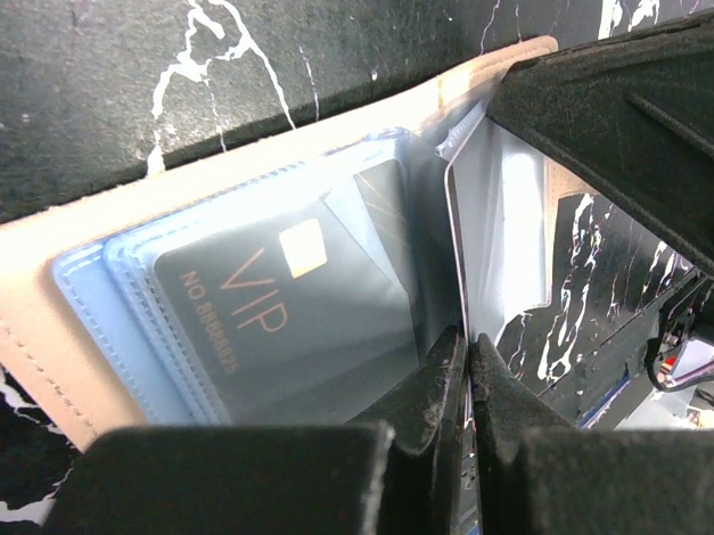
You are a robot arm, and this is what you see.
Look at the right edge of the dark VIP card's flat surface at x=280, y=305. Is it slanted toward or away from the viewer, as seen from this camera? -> away
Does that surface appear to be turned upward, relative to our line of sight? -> no
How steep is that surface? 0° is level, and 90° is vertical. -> 5 degrees
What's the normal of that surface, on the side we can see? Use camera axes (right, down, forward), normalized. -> x=0.57, y=0.29, z=-0.77
